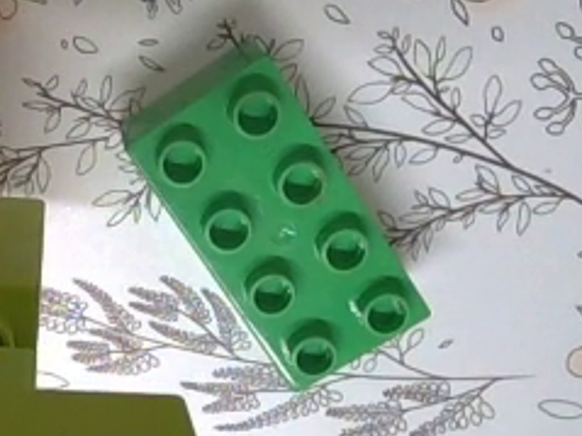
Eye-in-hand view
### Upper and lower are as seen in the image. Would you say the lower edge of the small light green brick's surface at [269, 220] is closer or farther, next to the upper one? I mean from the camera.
Farther

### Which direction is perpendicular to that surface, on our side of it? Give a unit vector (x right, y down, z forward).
(0.22, 0.31, -0.93)

